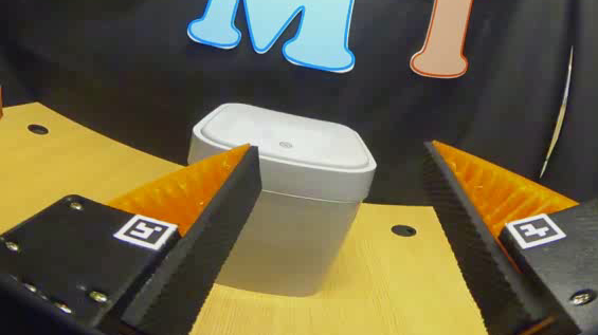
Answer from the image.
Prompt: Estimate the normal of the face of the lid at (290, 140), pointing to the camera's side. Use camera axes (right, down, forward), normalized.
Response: x=0.22, y=-0.88, z=-0.43

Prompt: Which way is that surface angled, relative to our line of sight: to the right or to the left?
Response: to the right

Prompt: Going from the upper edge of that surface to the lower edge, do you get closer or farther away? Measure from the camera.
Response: closer

